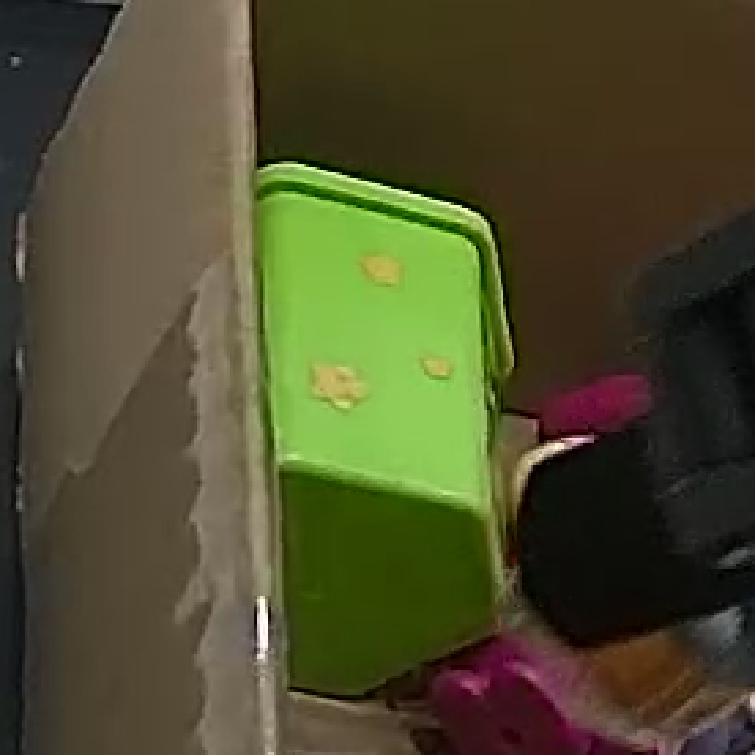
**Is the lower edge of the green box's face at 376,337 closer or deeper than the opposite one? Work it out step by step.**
Normal (right, down, forward): [0.35, -0.60, -0.72]
Result: Closer.

